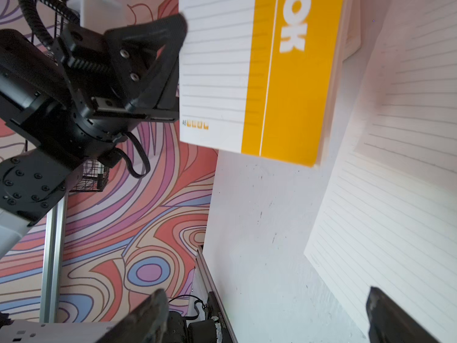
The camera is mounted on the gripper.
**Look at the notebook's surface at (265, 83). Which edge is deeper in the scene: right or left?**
left

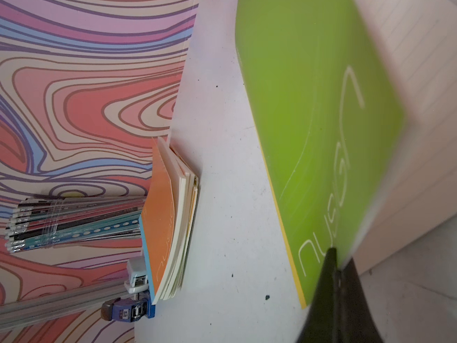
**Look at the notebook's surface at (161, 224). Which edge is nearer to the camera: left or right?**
right

